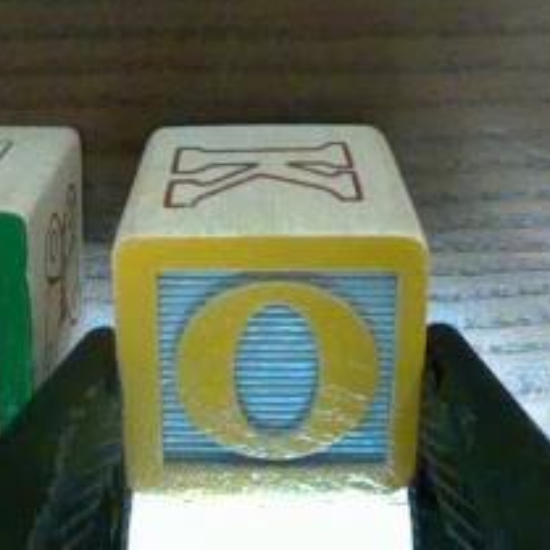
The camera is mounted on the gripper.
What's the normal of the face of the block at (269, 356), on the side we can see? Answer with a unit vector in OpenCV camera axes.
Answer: [0.02, 0.37, -0.93]
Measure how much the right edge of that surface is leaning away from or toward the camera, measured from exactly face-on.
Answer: away from the camera by 1 degree
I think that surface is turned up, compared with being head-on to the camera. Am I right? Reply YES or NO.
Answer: NO
